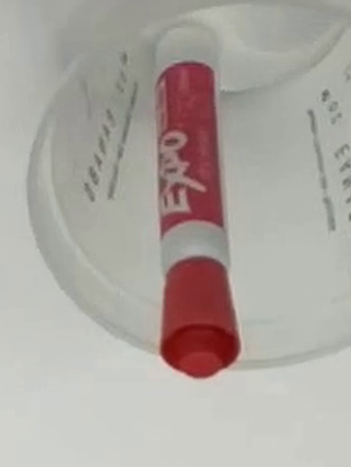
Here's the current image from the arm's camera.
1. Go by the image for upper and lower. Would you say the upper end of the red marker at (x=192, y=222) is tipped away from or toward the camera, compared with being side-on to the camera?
away
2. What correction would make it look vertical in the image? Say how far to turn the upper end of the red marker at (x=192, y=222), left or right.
turn it right by 4 degrees
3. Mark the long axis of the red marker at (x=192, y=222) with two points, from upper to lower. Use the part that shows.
(x=181, y=61) and (x=202, y=378)
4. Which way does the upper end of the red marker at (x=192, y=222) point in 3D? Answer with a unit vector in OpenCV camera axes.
(-0.04, -0.67, 0.74)
